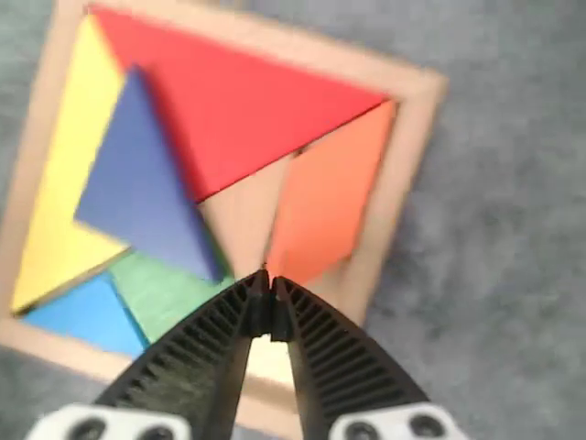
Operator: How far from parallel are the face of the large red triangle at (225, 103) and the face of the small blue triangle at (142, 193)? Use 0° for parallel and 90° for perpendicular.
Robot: 4 deg
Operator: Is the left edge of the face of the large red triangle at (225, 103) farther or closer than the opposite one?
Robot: Farther
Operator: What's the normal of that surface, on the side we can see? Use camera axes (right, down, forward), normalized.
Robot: [-0.07, 0.08, -0.99]
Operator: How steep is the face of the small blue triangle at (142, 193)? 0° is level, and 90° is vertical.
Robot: 7 deg
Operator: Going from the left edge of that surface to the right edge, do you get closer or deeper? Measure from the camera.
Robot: Closer
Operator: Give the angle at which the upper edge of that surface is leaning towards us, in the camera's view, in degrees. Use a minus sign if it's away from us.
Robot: 3
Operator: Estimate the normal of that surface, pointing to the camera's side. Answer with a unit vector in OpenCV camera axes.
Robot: [-0.13, 0.10, -0.99]
